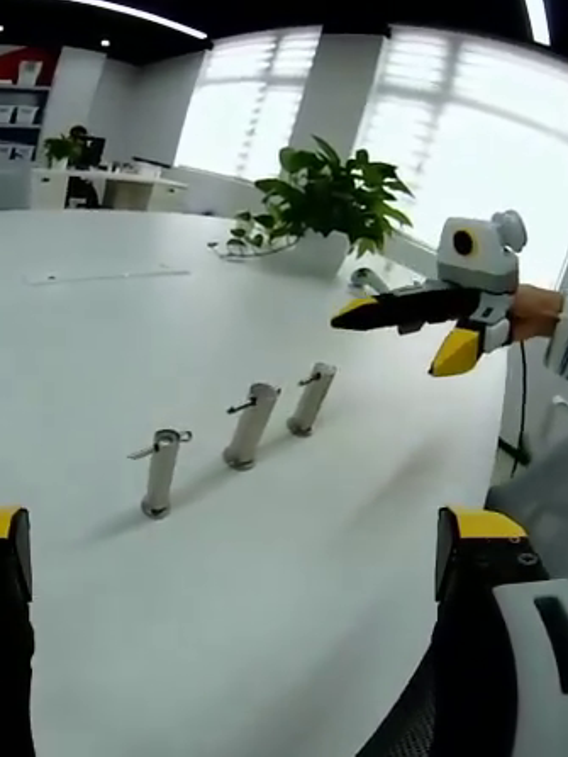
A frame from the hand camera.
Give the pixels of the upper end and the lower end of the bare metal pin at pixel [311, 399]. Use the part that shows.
[326, 363] and [295, 435]
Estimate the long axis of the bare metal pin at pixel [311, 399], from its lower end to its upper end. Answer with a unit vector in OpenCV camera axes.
x=0.31, y=-0.83, z=-0.46
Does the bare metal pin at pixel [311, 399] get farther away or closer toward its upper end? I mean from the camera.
closer
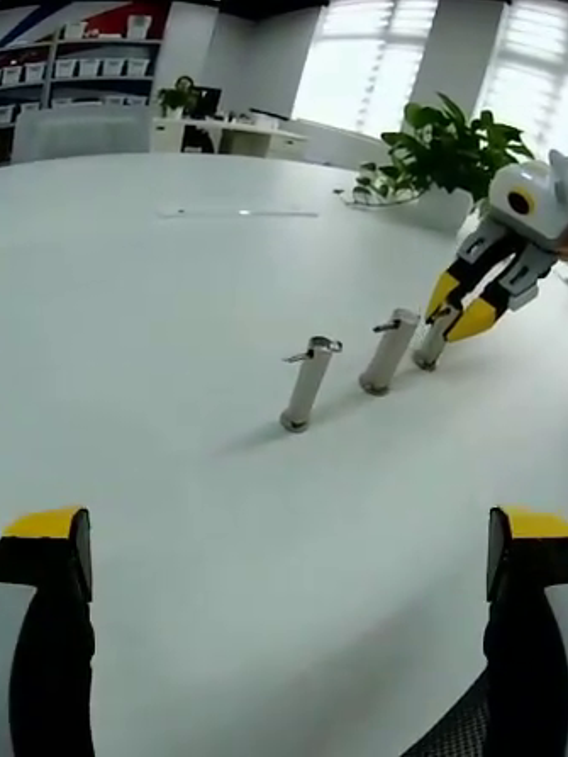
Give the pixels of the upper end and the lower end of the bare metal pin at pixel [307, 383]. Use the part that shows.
[324, 336] and [291, 431]
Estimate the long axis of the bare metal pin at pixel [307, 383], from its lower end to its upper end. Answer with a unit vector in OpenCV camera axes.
x=0.20, y=-0.72, z=-0.66
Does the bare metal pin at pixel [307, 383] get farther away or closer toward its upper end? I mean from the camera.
closer
